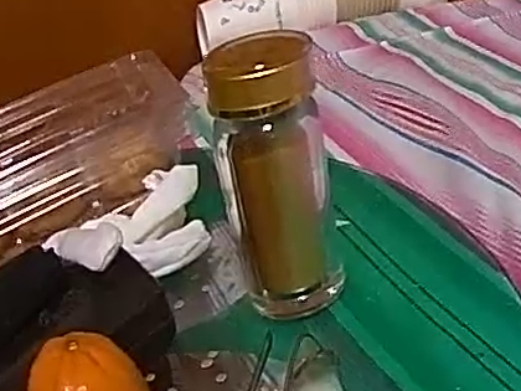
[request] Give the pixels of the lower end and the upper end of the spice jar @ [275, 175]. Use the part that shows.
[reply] [304, 314] and [258, 34]
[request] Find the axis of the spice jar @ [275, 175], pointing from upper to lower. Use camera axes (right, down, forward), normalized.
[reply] x=0.20, y=0.87, z=0.44
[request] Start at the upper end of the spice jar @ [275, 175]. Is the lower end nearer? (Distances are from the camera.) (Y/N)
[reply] N
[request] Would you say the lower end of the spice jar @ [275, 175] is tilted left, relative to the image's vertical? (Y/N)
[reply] N
